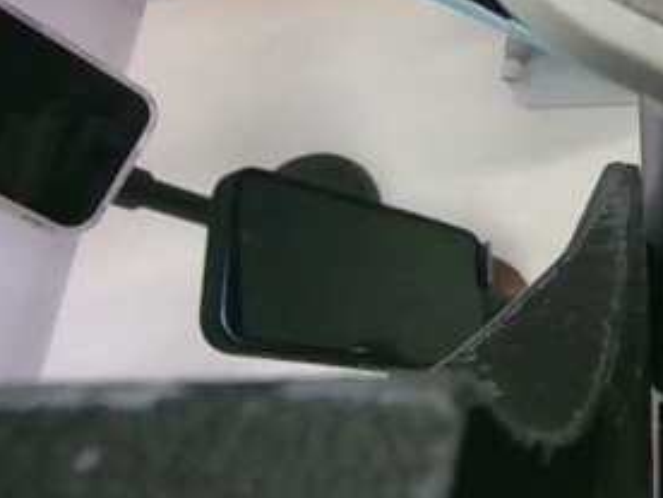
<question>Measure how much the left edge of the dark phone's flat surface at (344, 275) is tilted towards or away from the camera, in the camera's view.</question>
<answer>towards by 43 degrees</answer>
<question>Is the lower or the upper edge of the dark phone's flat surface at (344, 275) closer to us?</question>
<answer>lower</answer>
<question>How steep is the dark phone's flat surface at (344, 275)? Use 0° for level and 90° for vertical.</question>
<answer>83 degrees</answer>
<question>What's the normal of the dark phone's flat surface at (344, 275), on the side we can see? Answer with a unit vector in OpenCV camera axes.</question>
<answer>[0.65, -0.27, -0.71]</answer>
